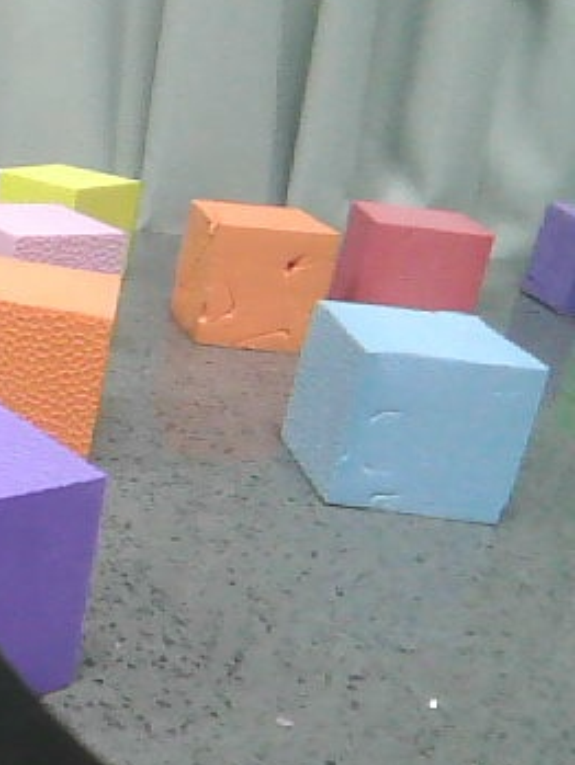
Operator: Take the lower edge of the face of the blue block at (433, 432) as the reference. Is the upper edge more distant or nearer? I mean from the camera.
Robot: nearer
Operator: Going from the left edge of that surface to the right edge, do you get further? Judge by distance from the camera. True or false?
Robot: true
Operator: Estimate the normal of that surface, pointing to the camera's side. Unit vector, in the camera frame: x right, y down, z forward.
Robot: [0.24, 0.34, -0.91]
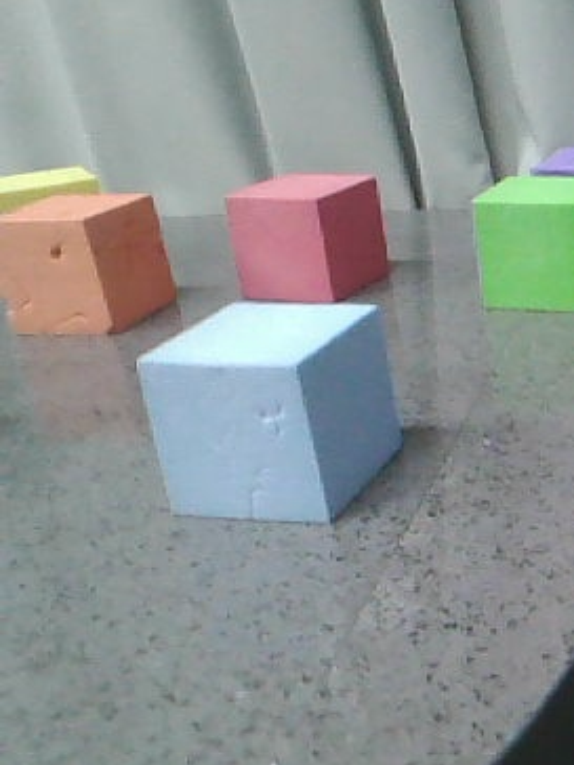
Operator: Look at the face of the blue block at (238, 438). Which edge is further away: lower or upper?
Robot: lower
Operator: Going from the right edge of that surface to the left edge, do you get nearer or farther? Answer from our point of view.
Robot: farther
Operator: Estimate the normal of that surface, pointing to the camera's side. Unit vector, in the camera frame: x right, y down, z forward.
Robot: [-0.51, 0.38, -0.77]
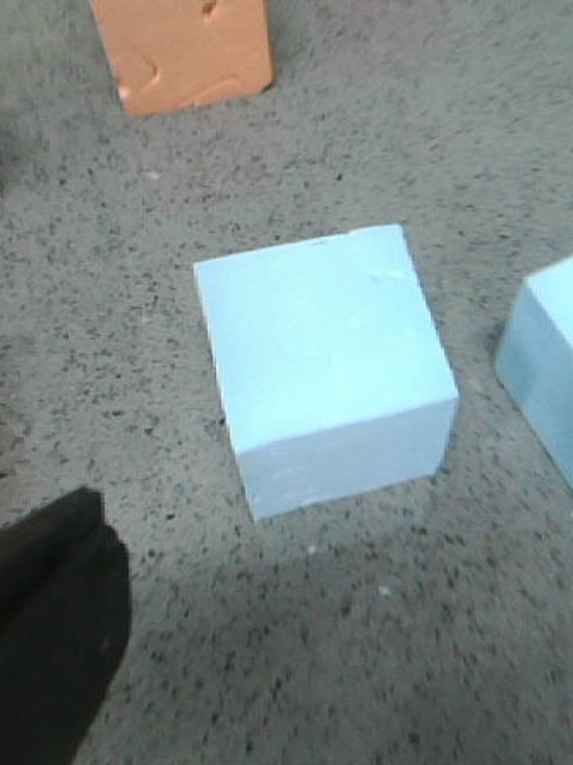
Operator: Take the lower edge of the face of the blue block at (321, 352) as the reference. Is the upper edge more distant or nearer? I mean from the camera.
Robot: more distant
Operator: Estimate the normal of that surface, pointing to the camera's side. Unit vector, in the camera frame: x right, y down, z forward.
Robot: [-0.05, -0.45, -0.89]
